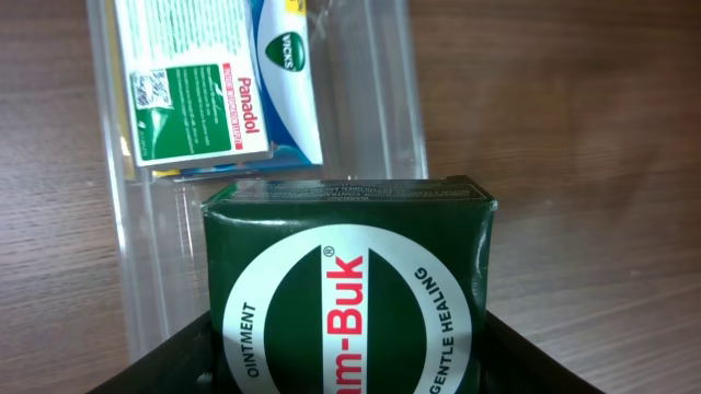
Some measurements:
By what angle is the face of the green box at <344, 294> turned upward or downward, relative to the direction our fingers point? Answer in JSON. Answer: {"direction": "up", "degrees": 16}
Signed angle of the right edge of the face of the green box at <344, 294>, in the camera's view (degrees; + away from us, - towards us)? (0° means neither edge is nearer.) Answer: -2
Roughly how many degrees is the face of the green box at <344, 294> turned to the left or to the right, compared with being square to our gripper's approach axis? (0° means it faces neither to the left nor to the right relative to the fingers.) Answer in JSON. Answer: {"direction": "left", "degrees": 1}
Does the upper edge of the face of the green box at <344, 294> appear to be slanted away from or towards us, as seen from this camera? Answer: Towards.
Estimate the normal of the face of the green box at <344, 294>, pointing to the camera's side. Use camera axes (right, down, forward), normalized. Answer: [-0.01, 0.18, -0.98]
